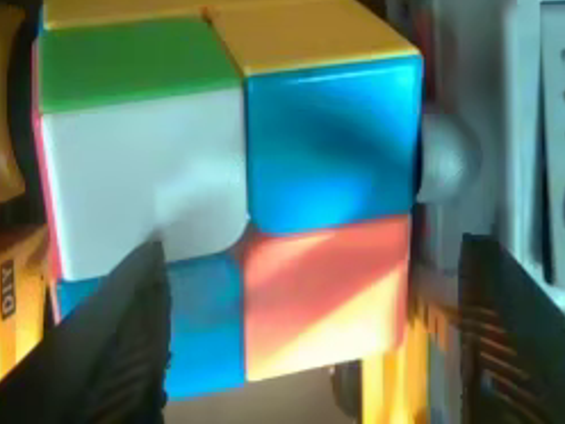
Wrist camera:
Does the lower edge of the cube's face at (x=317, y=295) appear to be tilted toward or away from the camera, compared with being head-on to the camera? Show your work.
Normal (right, down, forward): [0.27, 0.38, -0.89]
Result: Away.
